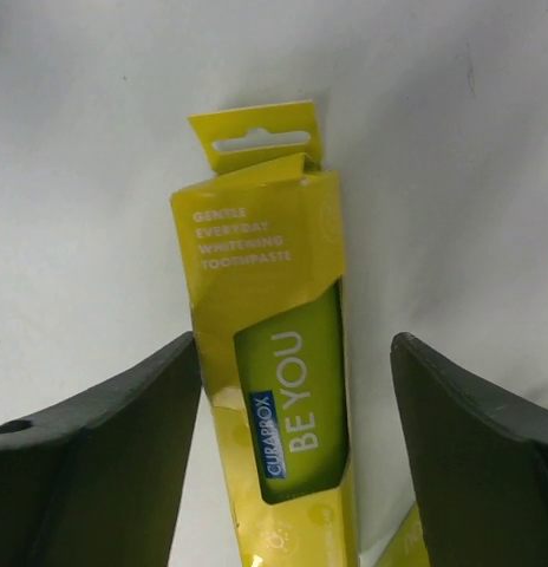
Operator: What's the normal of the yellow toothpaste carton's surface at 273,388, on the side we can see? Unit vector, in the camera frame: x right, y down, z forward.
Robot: [-0.09, 0.28, -0.95]
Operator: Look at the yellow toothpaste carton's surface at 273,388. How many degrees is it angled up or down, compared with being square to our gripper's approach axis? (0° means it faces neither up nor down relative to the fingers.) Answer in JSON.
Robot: {"direction": "up", "degrees": 34}
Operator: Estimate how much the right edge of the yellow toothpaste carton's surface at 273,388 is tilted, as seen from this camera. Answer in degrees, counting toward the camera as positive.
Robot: 6
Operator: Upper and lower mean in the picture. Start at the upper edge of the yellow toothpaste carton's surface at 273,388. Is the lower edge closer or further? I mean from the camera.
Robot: further
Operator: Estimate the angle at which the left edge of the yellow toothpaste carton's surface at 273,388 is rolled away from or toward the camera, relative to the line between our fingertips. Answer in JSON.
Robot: {"direction": "away", "degrees": 2}
